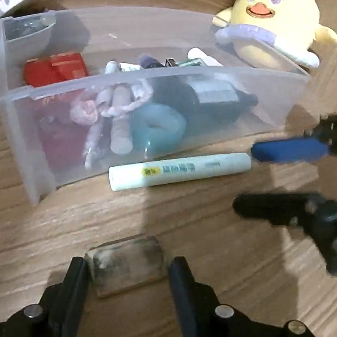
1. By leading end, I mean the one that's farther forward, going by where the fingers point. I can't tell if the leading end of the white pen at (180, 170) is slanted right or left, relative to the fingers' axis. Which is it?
Right.
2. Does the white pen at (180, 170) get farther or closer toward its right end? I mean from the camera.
Farther.
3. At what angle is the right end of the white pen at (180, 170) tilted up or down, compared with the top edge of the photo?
8 degrees up.
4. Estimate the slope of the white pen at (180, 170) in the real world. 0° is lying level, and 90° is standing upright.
0 degrees.
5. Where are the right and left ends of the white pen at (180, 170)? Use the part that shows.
(251, 161) and (109, 180)
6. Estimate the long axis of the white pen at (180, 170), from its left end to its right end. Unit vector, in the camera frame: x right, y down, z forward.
(0.91, -0.12, 0.39)
